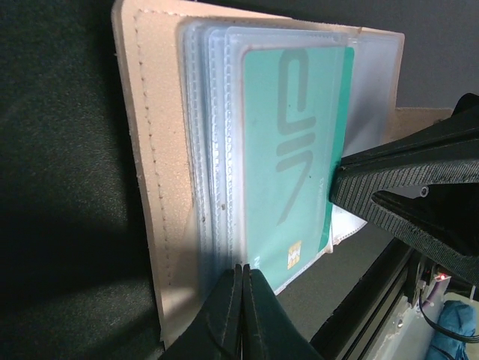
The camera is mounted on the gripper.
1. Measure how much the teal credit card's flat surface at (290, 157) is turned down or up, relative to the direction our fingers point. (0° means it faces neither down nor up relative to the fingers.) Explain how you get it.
Normal (right, down, forward): (0.70, 0.24, -0.68)
Fingers: (0.02, -0.42, 0.91)
Result: 5° up.
